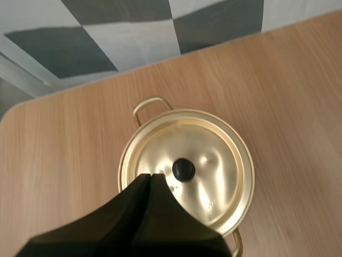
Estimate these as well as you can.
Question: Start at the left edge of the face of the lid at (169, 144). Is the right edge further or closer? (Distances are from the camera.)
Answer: Closer.

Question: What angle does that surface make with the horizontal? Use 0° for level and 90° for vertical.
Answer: 2 degrees.

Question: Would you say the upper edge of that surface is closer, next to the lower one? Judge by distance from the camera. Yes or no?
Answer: No.

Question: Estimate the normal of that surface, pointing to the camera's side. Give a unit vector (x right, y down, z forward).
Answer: x=-0.22, y=-0.29, z=-0.93

